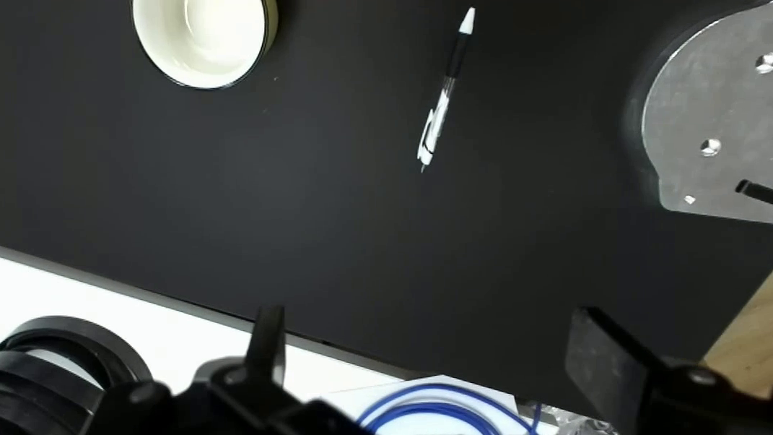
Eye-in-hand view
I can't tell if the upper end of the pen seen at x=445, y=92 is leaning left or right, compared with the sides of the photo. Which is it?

right

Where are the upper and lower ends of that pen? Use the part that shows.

x=473, y=7 and x=420, y=169

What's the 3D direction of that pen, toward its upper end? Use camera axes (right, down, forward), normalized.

[0.27, -0.89, -0.36]

